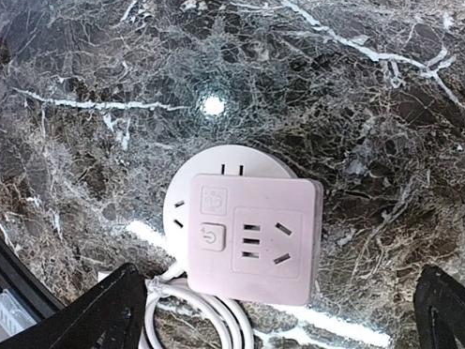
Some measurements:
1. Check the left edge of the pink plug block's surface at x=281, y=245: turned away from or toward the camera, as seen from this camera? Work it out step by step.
Normal (right, down, forward): (-0.31, -0.05, -0.95)
Result: away
